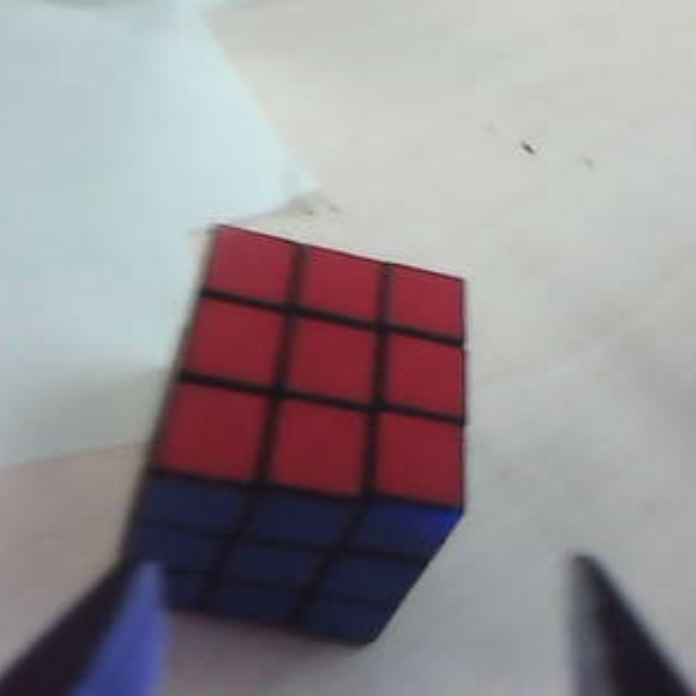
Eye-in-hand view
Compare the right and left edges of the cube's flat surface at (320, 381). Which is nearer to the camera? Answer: left
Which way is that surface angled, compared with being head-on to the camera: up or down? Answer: up
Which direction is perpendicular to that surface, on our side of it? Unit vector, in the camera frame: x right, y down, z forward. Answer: x=0.25, y=-0.55, z=-0.79
